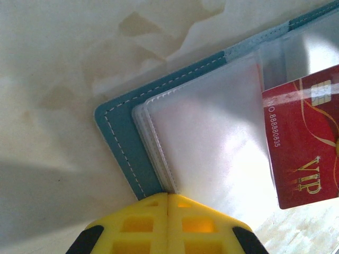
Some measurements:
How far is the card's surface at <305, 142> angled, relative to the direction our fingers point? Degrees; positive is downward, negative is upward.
1

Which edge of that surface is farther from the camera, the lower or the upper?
lower

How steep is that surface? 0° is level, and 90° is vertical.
27 degrees

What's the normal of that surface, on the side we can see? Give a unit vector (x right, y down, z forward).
(0.04, 0.45, -0.89)

